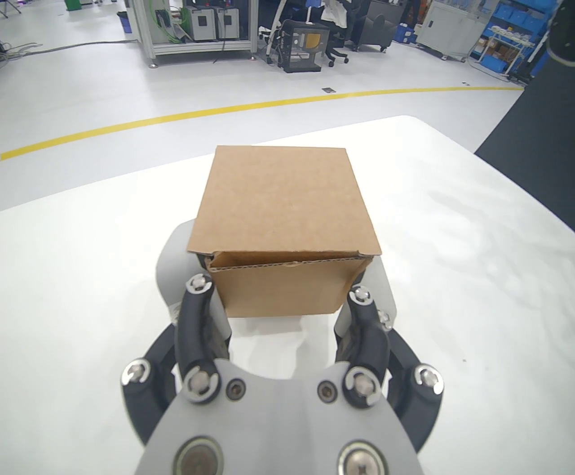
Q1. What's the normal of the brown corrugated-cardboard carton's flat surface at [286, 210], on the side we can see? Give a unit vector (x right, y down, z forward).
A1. x=0.08, y=-0.58, z=-0.81

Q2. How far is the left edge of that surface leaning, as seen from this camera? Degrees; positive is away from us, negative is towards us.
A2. -6

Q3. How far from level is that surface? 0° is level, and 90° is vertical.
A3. 3 degrees

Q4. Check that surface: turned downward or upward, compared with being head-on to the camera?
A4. Upward

